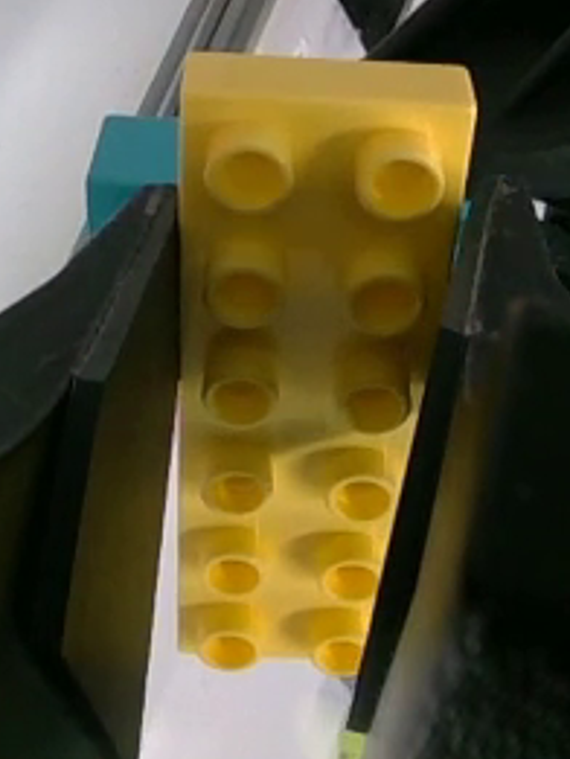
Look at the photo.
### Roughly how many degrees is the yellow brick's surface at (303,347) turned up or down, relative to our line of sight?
Down by 37 degrees

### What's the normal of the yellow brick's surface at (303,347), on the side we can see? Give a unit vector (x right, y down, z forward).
[-0.04, 0.63, -0.78]

